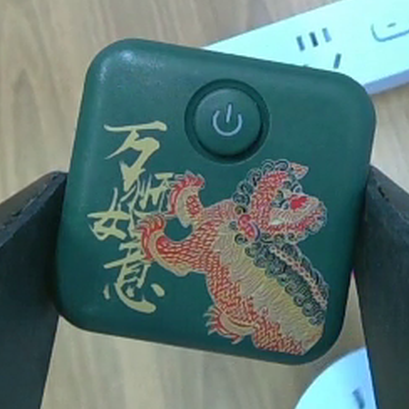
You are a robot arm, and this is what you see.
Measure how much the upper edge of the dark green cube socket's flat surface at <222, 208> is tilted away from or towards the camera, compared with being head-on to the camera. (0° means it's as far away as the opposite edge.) towards by 7 degrees
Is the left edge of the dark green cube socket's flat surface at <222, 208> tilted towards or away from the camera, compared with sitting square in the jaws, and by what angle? towards by 2 degrees
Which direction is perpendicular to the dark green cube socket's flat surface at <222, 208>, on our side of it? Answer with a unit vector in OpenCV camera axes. x=-0.01, y=0.11, z=-0.99
